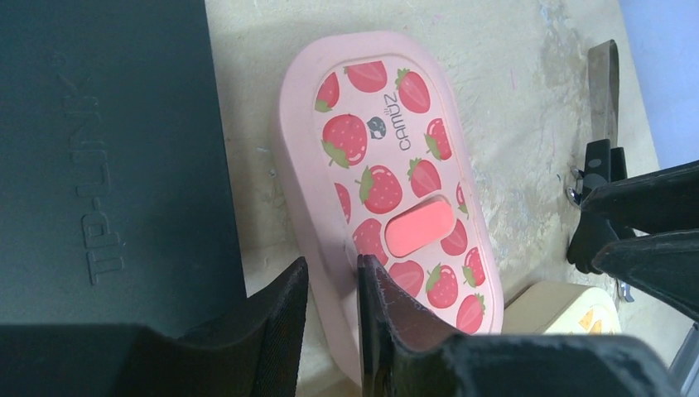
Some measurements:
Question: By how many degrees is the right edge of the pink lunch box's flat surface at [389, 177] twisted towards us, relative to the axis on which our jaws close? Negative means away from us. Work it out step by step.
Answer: Normal (right, down, forward): x=0.52, y=-0.06, z=-0.85
Line between the fingertips: x=1.00, y=0.01, z=-0.01
Result: -31

